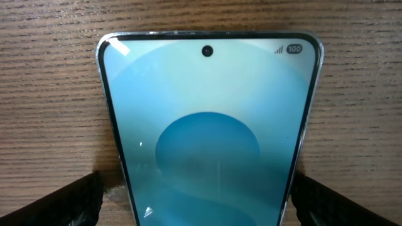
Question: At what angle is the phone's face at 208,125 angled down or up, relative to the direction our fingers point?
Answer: 2 degrees up

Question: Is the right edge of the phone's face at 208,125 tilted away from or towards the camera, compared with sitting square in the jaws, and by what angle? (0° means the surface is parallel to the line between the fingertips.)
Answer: 0 degrees

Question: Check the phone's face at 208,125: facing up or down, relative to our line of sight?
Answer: Down

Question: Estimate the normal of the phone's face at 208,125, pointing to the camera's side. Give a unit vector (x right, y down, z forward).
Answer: x=-0.01, y=0.41, z=-0.91

